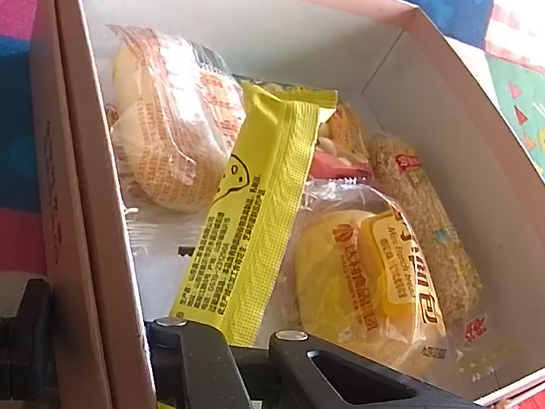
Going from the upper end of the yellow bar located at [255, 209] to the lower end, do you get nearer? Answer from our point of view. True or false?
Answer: True
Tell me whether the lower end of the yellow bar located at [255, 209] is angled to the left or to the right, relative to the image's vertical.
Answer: To the left
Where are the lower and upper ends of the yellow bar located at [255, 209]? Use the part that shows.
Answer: [210, 337] and [294, 79]
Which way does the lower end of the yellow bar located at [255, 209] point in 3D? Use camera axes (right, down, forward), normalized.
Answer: x=-0.28, y=0.89, z=-0.36
